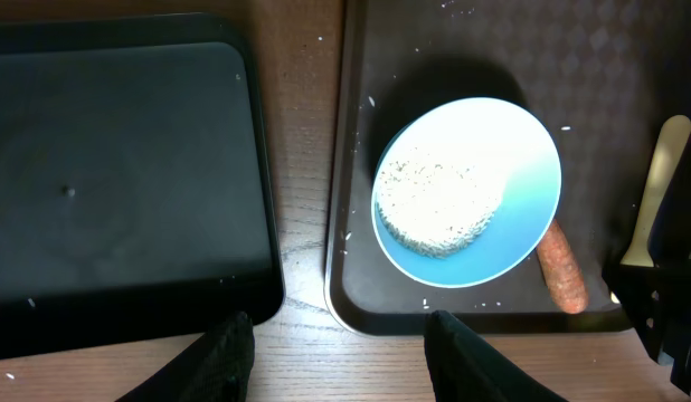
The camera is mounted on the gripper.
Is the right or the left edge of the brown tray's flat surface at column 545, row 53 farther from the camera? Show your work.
Normal (right, down, forward): (0.15, 0.32, -0.94)
Result: The right edge.
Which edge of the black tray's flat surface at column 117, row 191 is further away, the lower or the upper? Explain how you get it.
Normal (right, down, forward): (0.15, 0.31, -0.94)
Result: The lower edge.
